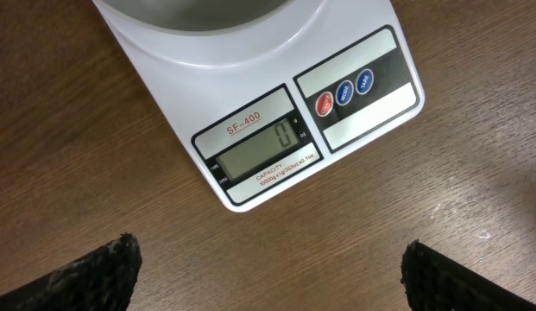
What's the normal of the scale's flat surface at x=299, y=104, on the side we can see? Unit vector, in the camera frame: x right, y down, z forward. x=0.08, y=0.25, z=-0.97
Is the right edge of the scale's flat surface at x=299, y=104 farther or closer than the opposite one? Farther.
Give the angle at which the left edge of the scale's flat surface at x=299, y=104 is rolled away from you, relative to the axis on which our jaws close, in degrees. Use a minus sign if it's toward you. -6
